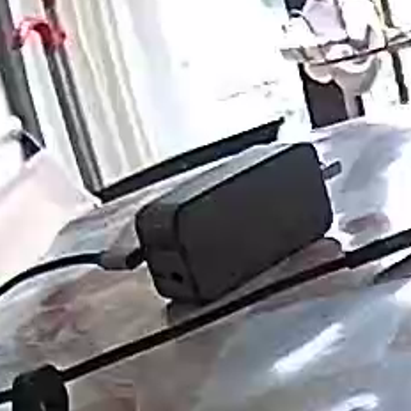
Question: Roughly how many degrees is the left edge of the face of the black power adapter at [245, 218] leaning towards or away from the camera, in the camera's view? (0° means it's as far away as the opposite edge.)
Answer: towards by 24 degrees

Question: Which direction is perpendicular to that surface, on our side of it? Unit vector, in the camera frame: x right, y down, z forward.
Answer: (0.38, -0.12, -0.92)

